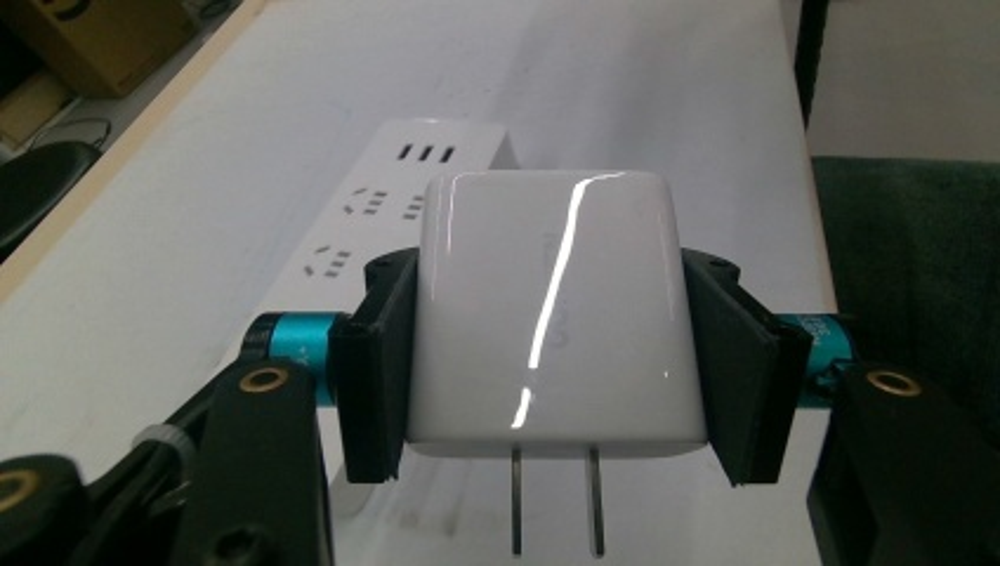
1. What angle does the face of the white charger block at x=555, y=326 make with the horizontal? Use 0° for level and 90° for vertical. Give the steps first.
Normal (right, down, forward): x=-0.07, y=-0.30, z=-0.95
Up: x=-0.23, y=-0.57, z=-0.79
Result: 20°
